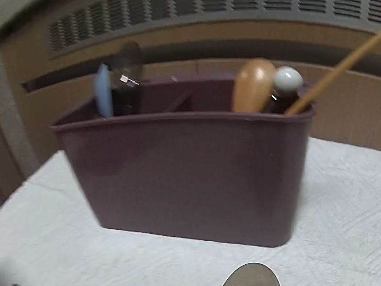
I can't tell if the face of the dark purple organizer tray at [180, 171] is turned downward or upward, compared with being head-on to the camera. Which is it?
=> down
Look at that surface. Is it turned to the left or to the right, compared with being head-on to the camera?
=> left
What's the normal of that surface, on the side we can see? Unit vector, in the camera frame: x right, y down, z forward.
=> (-0.34, 0.45, -0.82)
